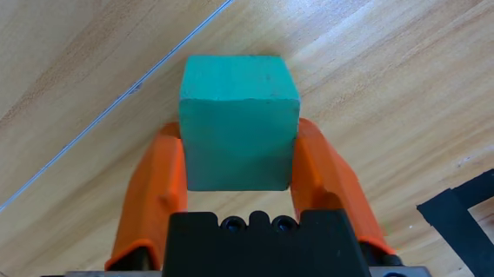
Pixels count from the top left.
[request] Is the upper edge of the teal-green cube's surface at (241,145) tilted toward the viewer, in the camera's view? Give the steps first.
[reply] Normal (right, down, forward): [0.05, 0.56, -0.82]
Result: yes
